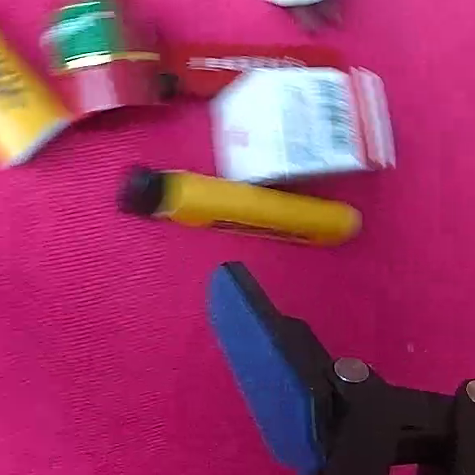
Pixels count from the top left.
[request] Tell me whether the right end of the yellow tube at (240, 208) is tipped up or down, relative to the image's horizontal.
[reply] down
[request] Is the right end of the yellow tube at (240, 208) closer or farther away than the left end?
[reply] farther away
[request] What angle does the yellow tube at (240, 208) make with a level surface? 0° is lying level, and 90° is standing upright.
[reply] 3 deg
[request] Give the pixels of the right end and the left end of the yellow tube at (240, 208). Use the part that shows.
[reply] (360, 229) and (119, 186)
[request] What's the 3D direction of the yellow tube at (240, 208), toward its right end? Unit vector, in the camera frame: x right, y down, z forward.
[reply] x=0.86, y=0.14, z=0.48
